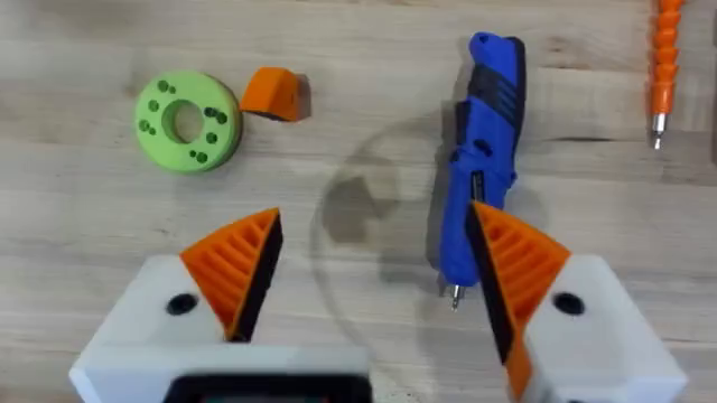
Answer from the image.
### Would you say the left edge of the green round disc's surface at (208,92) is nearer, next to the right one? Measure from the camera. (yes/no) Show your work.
Normal (right, down, forward): (-0.08, 0.12, -0.99)
Result: No

